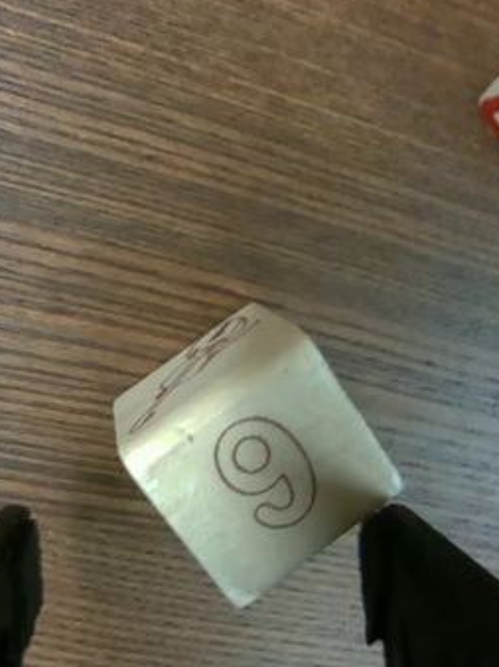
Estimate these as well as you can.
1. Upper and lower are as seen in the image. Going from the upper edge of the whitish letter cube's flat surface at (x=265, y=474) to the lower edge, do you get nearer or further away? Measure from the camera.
further away
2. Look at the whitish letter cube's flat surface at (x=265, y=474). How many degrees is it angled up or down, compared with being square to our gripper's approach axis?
up by 19°
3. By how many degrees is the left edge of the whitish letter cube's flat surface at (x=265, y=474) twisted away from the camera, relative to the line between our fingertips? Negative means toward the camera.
-3
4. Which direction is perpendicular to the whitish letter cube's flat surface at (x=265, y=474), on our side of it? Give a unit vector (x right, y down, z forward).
x=0.11, y=0.15, z=-0.98
